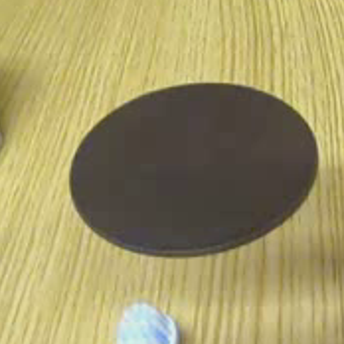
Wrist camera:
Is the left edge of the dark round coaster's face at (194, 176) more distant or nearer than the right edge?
more distant
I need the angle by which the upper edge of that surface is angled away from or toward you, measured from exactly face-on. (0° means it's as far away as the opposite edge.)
43 deg away
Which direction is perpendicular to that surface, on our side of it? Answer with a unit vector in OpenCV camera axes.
(-0.17, -0.68, -0.71)
